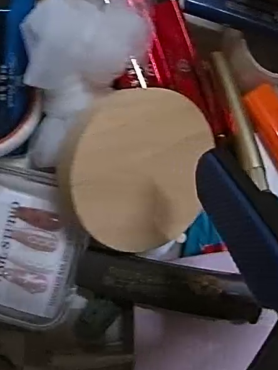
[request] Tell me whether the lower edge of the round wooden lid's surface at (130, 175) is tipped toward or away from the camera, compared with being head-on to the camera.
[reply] away from the camera
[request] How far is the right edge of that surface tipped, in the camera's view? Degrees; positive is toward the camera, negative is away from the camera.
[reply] -35
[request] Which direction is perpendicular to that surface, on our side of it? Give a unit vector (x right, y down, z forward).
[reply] (0.58, 0.16, -0.80)
